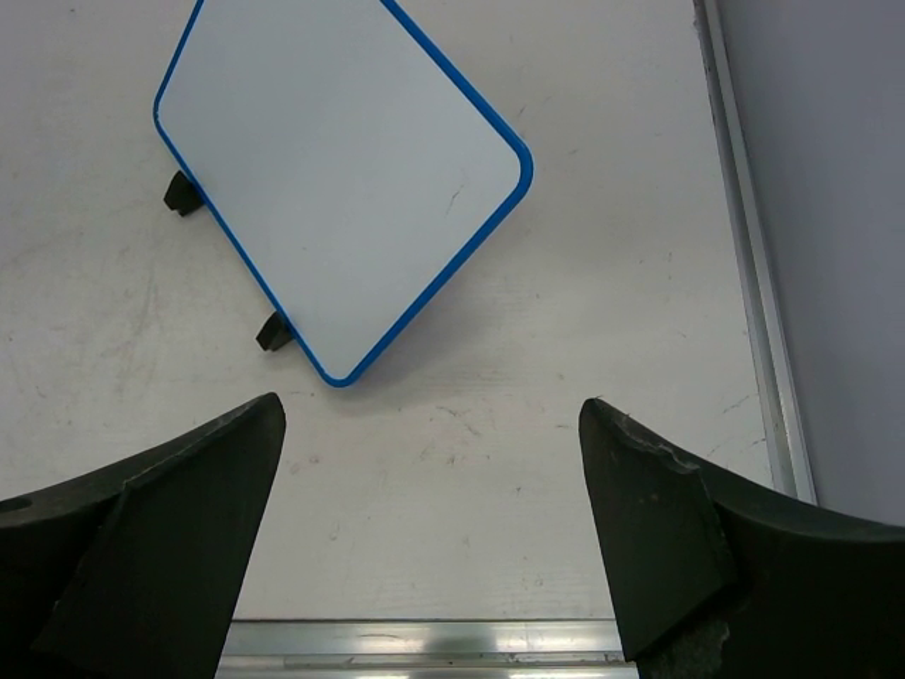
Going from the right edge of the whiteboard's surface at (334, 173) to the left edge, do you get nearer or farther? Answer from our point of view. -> Farther.
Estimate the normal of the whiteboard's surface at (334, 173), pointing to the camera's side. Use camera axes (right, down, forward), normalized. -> (-0.52, 0.12, -0.84)
